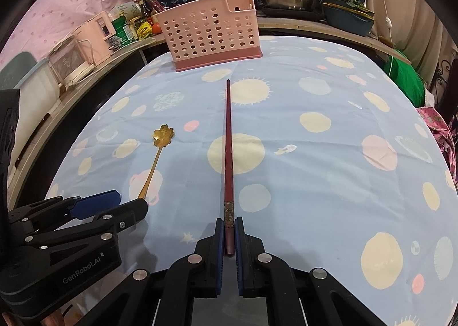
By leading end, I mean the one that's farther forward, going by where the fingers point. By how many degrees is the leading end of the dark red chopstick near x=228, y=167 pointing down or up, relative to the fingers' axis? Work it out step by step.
Ends: upper x=228, y=79; lower x=229, y=256
Axis, lower to upper (right, down, forward): [0.00, -0.78, 0.63]
Fingers: [0.01, -0.16, 0.99]
Result: Up by 42 deg

